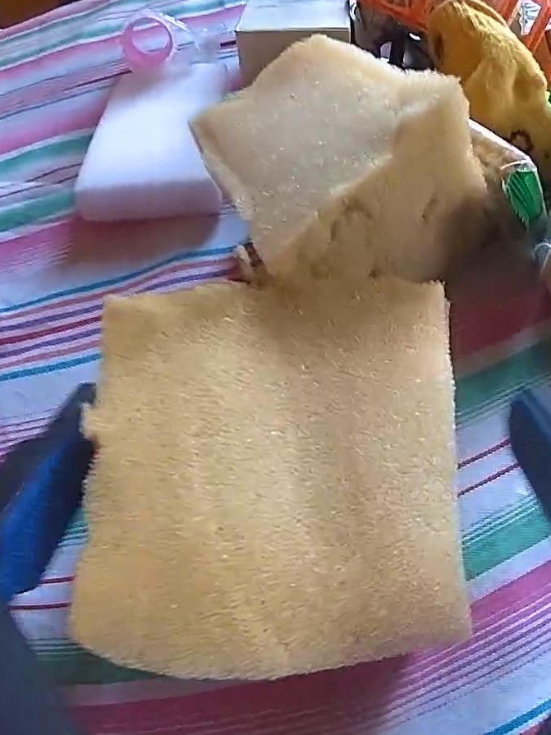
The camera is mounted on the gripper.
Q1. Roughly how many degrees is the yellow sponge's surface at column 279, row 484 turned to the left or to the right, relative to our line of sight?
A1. 1 degree left.

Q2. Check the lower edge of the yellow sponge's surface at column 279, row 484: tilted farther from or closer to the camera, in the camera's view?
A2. Closer.

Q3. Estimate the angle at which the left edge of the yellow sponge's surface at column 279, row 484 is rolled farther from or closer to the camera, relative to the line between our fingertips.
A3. 2 degrees closer.

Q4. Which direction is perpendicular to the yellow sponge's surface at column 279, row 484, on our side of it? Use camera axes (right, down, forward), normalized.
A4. x=-0.02, y=-0.44, z=-0.90

